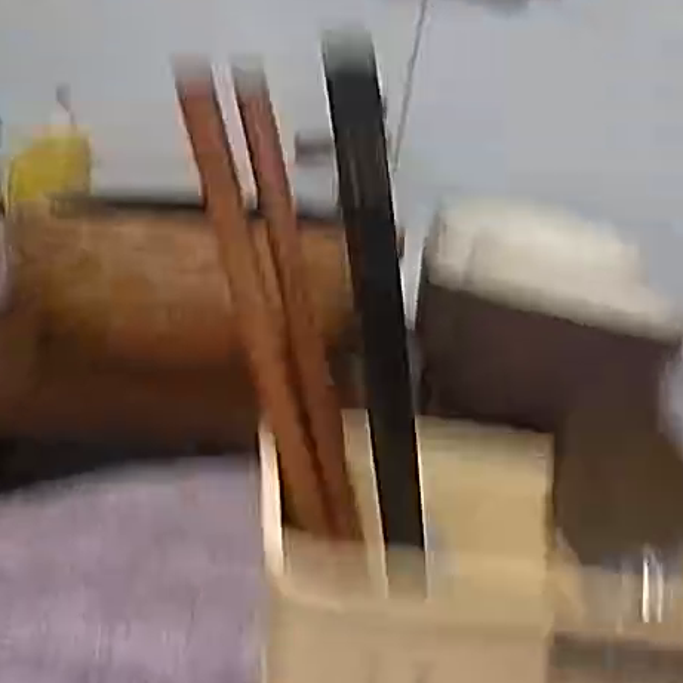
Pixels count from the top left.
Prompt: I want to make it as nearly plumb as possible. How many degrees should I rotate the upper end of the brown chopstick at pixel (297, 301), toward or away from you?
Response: Turn it toward me by 8°

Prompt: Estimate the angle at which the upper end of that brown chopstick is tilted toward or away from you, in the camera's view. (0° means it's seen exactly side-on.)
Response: Toward by 2°

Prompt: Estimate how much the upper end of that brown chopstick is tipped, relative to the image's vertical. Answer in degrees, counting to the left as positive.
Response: 12

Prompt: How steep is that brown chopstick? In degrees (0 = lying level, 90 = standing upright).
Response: 69°

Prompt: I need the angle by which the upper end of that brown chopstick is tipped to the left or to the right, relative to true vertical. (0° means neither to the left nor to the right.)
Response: Left by 19°

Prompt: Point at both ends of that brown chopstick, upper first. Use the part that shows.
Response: (246, 65) and (348, 542)

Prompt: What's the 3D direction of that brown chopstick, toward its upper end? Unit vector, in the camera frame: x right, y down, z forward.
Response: x=-0.19, y=-0.98, z=-0.09

